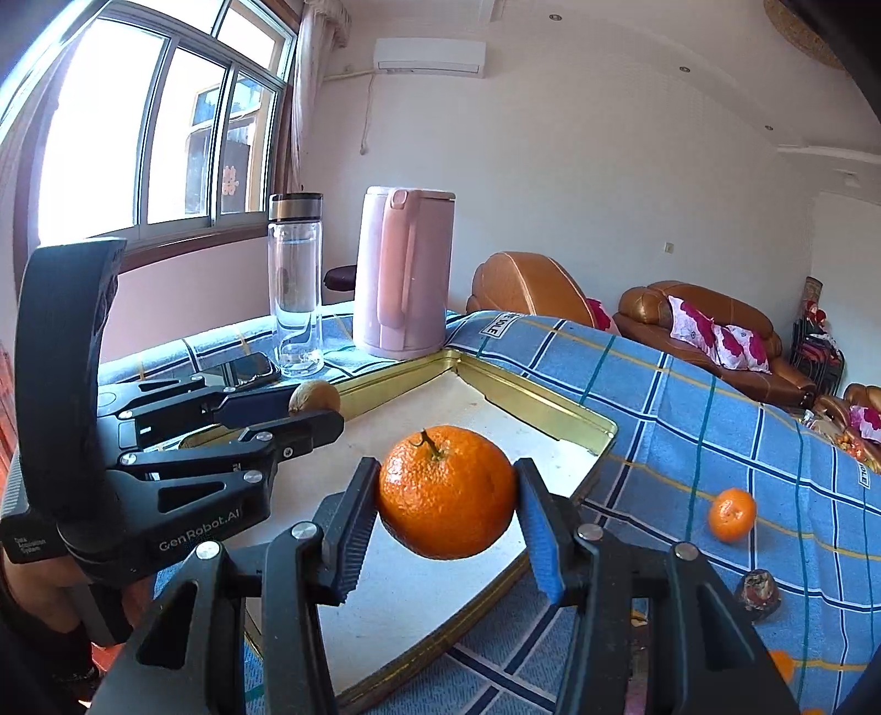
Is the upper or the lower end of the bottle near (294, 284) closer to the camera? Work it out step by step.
Ends: upper (294, 193); lower (302, 376)
Axis, lower to upper (right, down, forward): (0.05, -0.93, -0.36)
Result: Upper.

